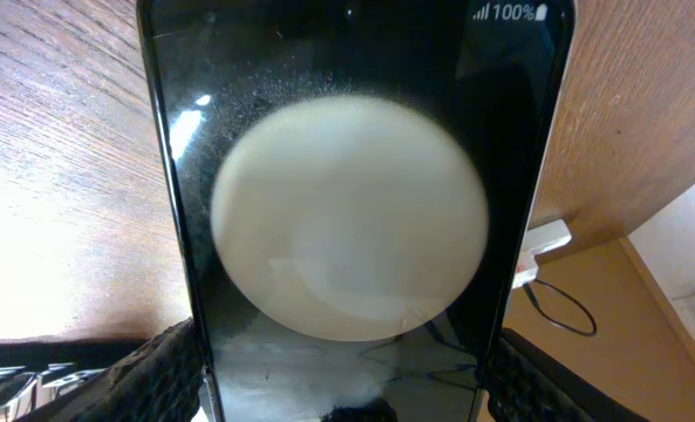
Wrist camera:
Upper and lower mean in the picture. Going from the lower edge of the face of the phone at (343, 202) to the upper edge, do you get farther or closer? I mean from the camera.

closer

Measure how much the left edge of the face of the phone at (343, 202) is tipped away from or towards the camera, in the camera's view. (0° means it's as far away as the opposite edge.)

away by 3 deg

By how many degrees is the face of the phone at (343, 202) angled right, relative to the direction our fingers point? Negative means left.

-2

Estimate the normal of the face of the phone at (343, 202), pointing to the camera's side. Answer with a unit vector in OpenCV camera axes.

x=-0.04, y=0.43, z=-0.90

